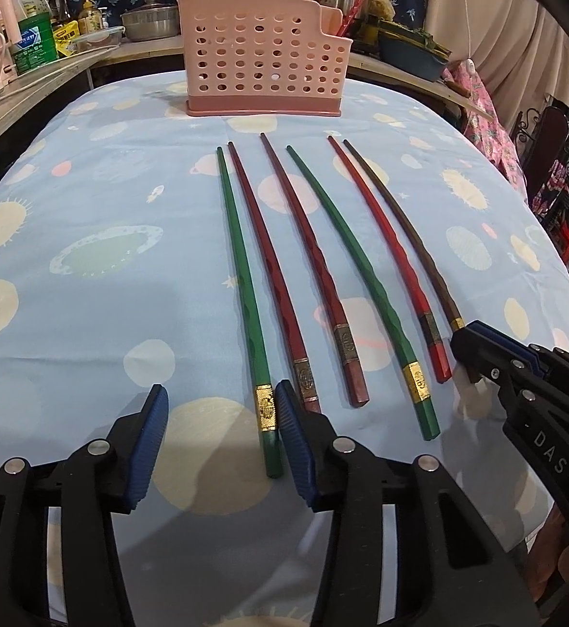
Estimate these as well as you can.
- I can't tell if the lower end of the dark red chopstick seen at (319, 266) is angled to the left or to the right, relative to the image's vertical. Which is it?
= To the right
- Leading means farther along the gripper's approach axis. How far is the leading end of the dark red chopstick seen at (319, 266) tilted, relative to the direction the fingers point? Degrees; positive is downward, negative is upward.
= -44
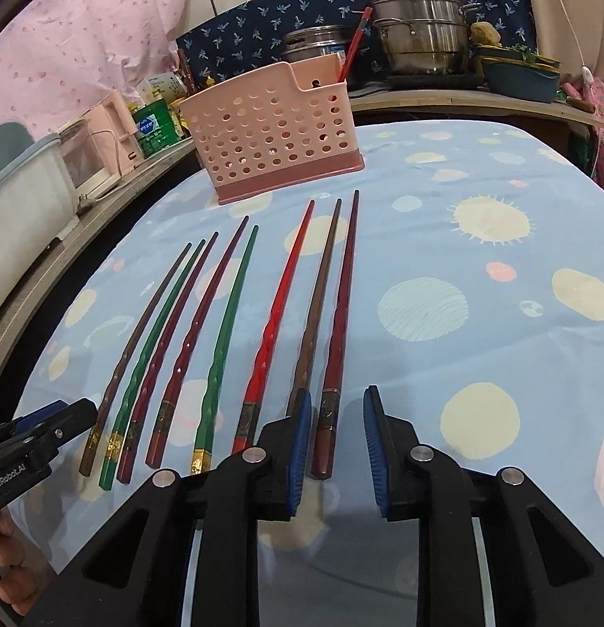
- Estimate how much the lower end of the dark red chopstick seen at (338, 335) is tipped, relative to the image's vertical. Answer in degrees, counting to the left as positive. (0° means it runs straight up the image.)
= 7
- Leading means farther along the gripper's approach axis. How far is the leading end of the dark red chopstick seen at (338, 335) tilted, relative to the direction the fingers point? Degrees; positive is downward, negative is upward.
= -36
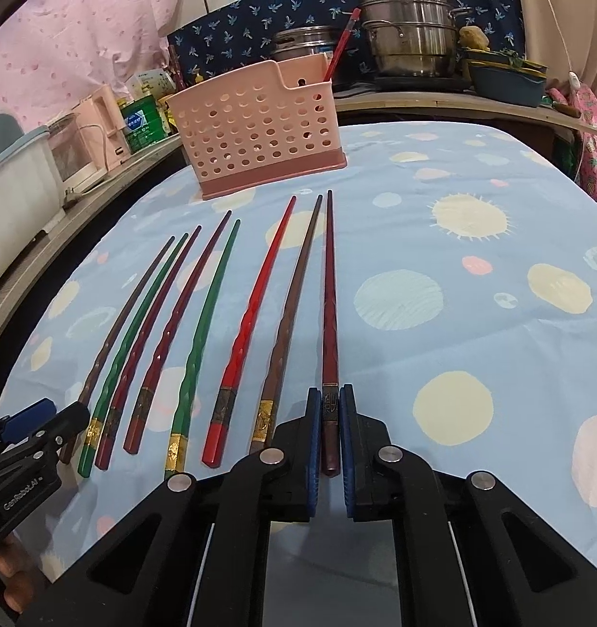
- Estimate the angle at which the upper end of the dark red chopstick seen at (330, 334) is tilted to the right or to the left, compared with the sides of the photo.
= 0 deg
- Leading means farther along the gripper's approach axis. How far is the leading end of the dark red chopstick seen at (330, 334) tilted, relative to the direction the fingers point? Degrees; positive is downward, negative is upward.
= -34
